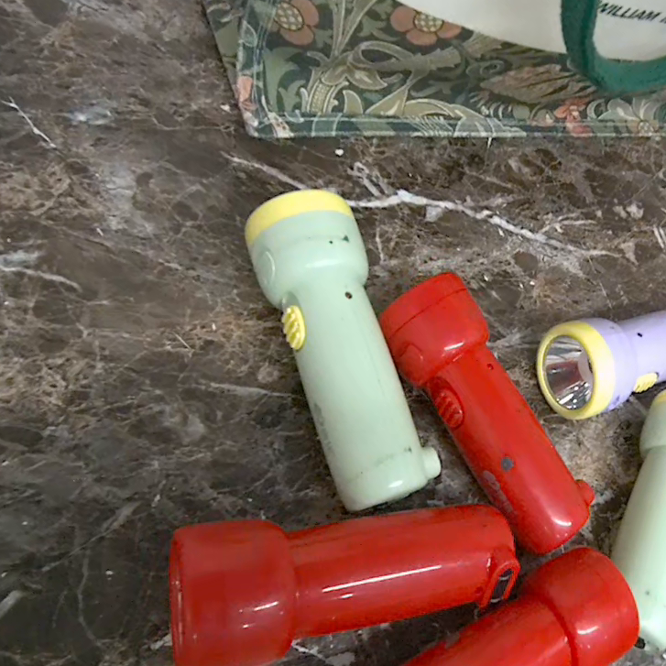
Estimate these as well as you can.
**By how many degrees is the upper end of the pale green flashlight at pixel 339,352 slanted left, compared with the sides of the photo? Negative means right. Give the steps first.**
Ends: upper 292,192; lower 383,504
Result: 16

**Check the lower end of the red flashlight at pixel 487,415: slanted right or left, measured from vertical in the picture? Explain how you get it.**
Ends: lower 566,542; upper 410,290
Result: Right.

